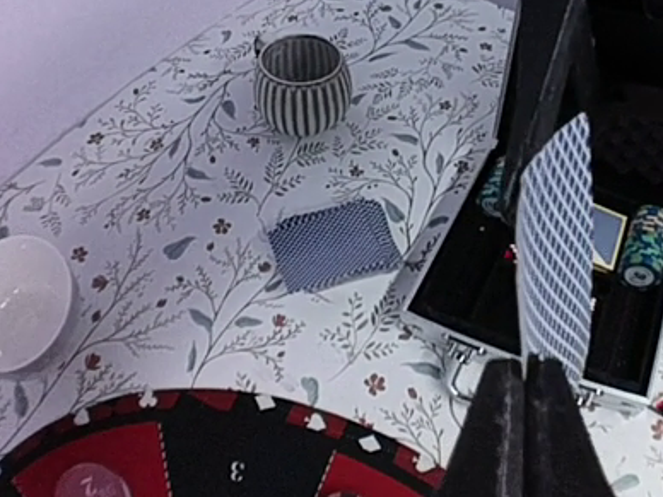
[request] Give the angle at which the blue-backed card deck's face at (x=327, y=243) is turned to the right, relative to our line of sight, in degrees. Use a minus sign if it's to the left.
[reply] -4
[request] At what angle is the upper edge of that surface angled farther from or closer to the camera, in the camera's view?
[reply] Farther from the camera by 26°
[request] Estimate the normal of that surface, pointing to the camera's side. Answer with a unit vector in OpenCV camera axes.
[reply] x=-0.05, y=-0.43, z=-0.90
